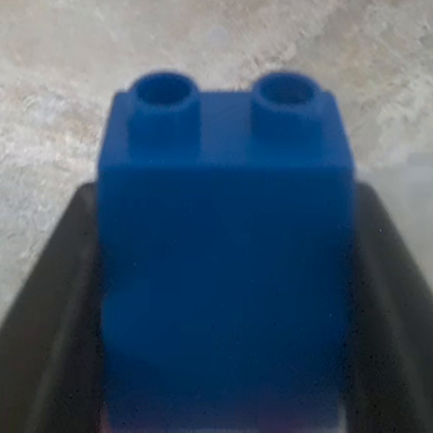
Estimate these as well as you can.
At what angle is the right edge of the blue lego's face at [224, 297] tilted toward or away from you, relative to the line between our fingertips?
2 degrees away from me.

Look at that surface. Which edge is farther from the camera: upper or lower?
The lower edge.

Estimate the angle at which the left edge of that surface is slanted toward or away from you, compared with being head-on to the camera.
2 degrees toward me.

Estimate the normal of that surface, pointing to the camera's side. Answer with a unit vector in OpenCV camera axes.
[0.02, 0.54, -0.84]

